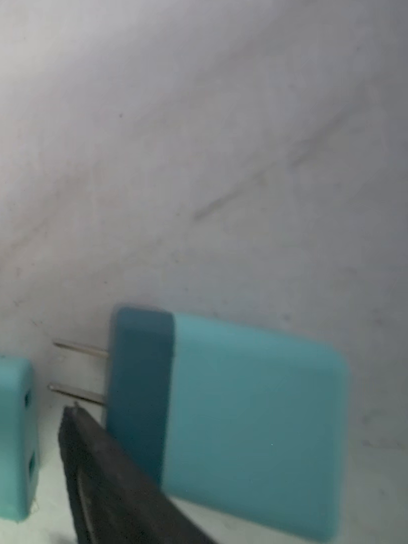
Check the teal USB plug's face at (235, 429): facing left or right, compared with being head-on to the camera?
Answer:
right
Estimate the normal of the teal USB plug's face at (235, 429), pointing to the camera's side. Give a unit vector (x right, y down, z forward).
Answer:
[0.28, -0.01, -0.96]
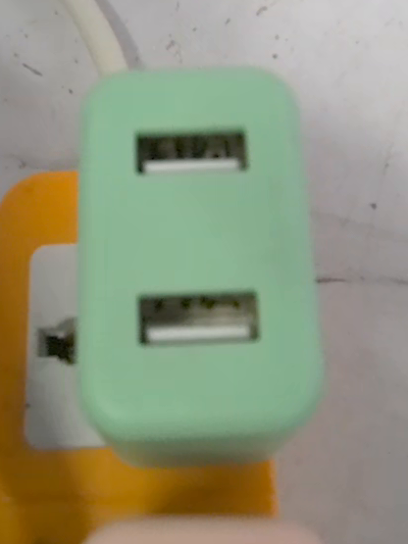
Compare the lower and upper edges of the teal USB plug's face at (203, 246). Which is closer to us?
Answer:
the lower edge
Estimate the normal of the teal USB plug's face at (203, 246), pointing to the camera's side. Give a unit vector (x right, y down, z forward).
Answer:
[0.01, -0.33, -0.94]
